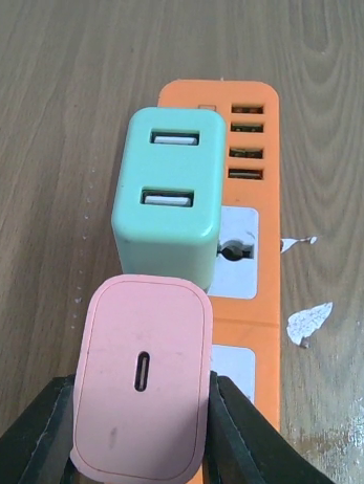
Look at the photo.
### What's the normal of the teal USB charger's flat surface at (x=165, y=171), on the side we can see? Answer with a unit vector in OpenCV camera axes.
[0.03, -0.43, -0.90]

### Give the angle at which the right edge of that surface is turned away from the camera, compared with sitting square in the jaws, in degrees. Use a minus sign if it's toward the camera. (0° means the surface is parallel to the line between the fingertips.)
-3

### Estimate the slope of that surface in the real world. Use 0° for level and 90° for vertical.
2°

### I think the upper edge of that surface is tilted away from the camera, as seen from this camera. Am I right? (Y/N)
Y

